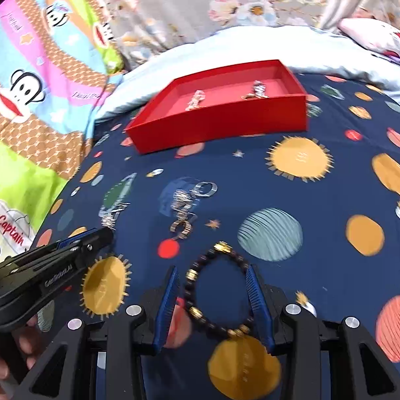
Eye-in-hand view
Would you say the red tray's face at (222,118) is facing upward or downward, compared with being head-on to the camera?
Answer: downward
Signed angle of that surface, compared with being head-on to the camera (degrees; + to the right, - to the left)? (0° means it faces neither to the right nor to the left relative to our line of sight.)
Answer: -6
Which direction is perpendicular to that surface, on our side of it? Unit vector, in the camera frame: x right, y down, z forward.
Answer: x=-0.16, y=0.79, z=-0.59
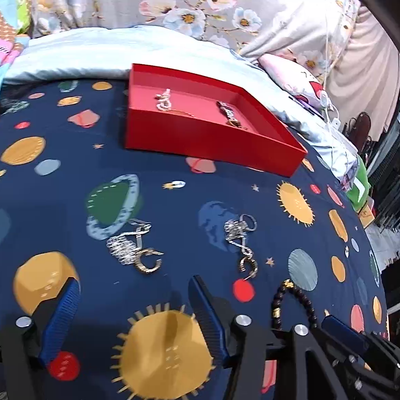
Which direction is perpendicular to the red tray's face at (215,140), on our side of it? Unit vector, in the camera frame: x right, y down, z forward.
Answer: x=0.18, y=0.78, z=-0.61
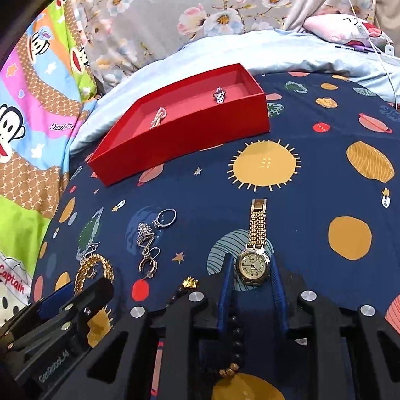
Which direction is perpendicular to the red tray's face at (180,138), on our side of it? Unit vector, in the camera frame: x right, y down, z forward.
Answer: x=0.01, y=0.77, z=-0.63
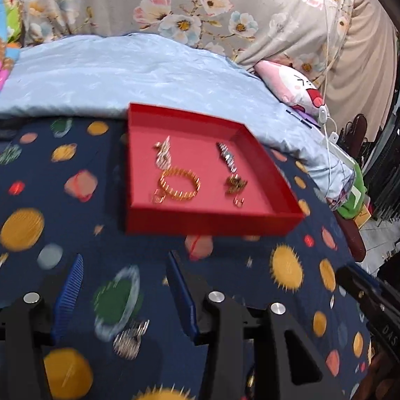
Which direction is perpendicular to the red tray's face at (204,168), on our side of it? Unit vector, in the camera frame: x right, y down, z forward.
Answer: x=0.36, y=-0.65, z=-0.67
